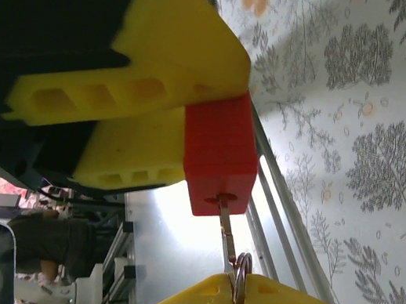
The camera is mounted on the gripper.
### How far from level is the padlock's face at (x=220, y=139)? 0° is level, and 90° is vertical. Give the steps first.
Normal (right, down, forward): [-0.06, -0.51, -0.86]
Up: [-0.90, -0.15, -0.41]
Result: 61 degrees

